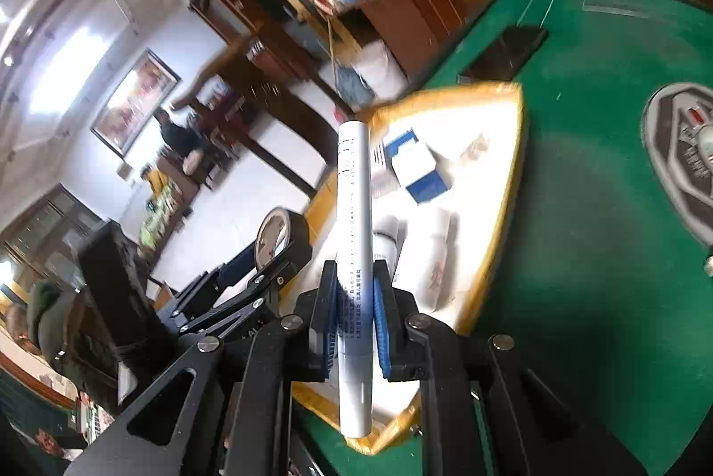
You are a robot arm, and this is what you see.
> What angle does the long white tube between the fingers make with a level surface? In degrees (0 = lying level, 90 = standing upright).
19°
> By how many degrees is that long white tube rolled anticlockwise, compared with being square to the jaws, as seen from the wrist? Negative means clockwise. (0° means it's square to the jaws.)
1
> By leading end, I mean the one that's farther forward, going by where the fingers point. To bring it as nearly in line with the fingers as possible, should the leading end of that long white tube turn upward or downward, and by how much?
turn it 57° down
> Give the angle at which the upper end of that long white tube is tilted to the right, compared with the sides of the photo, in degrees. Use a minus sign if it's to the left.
-1
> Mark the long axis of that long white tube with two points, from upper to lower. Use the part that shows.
(354, 121) and (356, 437)
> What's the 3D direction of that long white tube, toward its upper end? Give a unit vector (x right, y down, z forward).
(-0.01, -0.99, 0.16)
